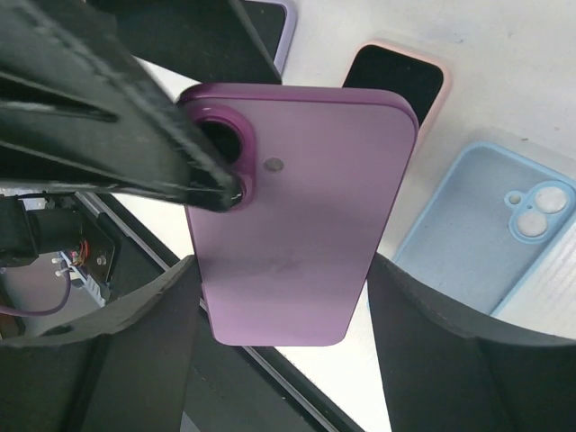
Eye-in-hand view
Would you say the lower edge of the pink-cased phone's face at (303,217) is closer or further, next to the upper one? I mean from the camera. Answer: Further.
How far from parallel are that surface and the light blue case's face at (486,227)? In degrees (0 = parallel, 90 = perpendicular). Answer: 48 deg.
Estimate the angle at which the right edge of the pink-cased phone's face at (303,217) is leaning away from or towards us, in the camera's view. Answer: 2 deg away.
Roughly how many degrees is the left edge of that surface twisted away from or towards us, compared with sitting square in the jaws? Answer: 0 deg.
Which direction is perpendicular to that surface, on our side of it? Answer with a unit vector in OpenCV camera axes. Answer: x=0.00, y=0.69, z=-0.73
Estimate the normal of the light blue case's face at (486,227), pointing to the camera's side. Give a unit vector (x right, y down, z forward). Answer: x=-0.55, y=0.09, z=-0.83
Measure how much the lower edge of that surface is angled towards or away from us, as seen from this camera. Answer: 7 deg away.
